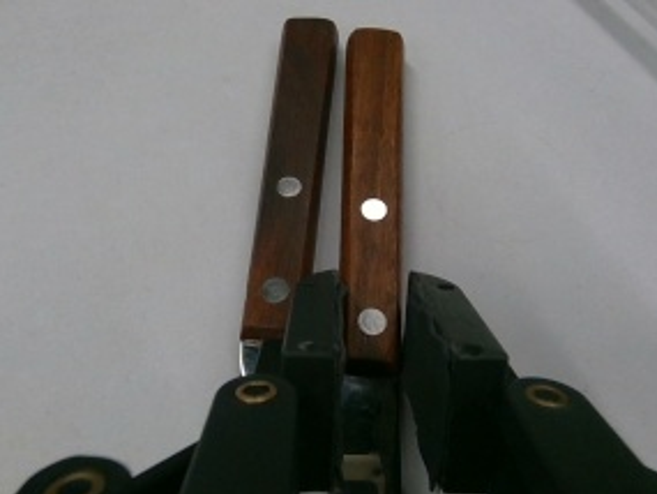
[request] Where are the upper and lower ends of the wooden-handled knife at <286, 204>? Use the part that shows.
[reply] <313, 17> and <262, 375>
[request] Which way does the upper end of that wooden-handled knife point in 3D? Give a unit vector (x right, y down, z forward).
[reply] x=0.08, y=-0.88, z=0.47
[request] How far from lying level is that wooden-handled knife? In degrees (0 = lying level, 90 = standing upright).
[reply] 2°.
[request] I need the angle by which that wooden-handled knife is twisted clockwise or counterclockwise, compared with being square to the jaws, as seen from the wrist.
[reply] CW by 7°.
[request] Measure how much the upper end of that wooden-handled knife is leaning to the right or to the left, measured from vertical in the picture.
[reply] Right by 8°.
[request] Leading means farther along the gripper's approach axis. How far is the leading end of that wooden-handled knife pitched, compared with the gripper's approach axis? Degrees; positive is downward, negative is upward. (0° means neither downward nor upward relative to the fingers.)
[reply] -47
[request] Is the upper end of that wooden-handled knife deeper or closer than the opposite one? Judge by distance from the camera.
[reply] Deeper.
